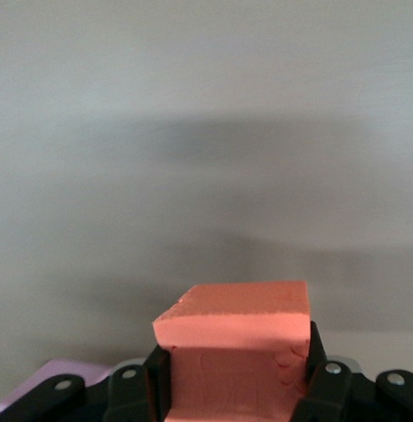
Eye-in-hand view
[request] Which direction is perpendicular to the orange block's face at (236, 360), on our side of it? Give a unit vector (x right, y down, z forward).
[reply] x=-0.17, y=0.12, z=-0.98
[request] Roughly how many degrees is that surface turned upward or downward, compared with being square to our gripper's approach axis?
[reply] 0°
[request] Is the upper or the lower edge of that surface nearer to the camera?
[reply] upper
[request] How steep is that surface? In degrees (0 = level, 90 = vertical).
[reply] 14°
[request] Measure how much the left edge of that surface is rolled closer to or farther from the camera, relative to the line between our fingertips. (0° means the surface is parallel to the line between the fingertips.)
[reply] 1° farther
